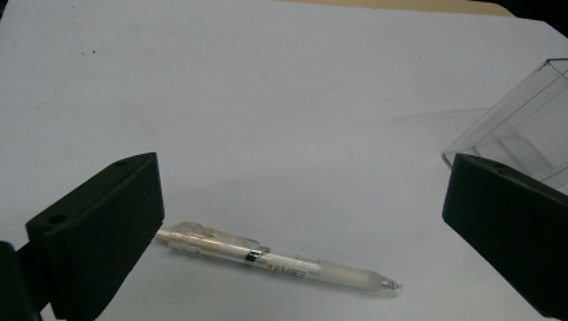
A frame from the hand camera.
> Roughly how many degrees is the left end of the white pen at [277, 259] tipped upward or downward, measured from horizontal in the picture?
14° up.
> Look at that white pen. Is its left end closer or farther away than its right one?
Closer.
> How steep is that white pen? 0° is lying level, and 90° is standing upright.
0°.
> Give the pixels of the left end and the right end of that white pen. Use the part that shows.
[158, 229] and [401, 290]
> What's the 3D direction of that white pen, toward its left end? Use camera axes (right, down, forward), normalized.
[-0.96, -0.27, -0.08]
